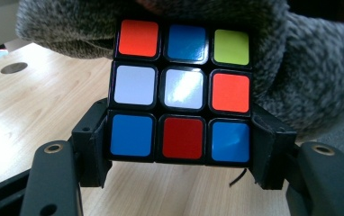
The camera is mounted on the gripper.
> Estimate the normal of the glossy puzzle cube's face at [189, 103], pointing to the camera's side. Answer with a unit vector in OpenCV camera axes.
x=0.13, y=-0.08, z=-0.99
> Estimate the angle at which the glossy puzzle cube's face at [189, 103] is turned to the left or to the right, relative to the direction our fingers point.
right by 2 degrees
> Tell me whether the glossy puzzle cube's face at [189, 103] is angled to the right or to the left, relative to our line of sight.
right
